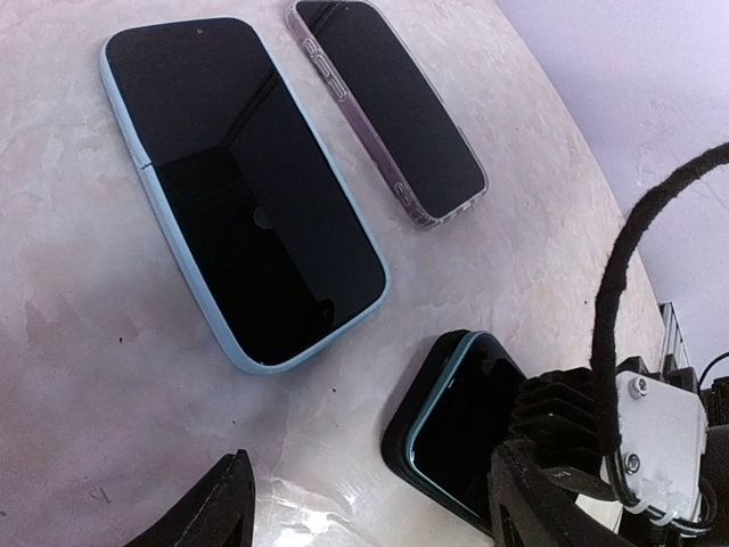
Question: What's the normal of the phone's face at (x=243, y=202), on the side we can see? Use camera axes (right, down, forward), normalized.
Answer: (0.56, -0.26, -0.79)

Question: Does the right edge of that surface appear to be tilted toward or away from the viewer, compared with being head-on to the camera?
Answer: Away.

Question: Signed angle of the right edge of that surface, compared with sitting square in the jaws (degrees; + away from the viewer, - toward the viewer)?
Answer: 35

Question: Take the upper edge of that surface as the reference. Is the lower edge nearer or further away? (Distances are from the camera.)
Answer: Nearer.

